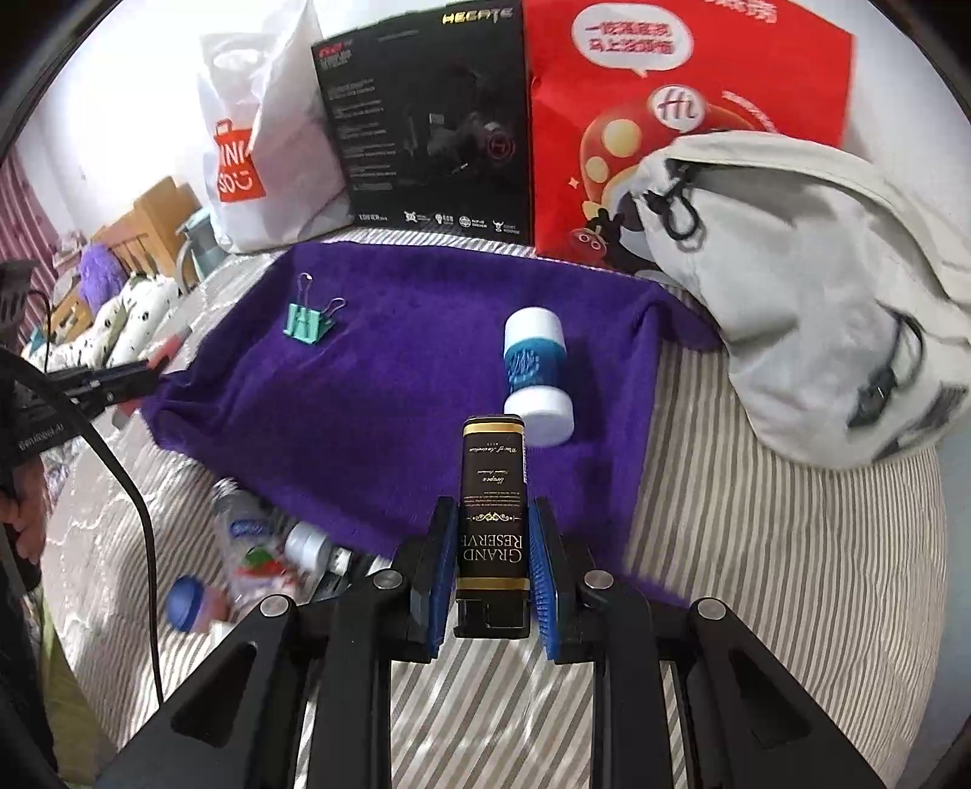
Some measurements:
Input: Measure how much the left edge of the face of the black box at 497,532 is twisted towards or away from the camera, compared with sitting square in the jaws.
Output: Towards by 1°.
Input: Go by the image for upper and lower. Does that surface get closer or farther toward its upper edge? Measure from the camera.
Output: Farther.
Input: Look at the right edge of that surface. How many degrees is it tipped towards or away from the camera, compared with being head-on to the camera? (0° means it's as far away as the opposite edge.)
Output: Away by 2°.
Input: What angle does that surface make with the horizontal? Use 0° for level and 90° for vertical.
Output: 5°.
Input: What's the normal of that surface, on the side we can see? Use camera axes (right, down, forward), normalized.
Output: [0.01, -0.60, -0.80]
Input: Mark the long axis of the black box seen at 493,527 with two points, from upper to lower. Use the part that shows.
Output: 491,414 and 494,639
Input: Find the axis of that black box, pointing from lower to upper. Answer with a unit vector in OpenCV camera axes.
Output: [0.00, -0.80, 0.60]
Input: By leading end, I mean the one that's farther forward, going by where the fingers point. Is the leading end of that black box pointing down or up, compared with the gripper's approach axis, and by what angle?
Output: Up by 41°.
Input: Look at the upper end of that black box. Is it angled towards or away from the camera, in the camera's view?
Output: Away.
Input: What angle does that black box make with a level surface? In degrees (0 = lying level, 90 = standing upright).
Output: 1°.
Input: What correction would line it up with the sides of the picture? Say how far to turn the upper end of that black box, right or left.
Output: Turn it right by 1°.
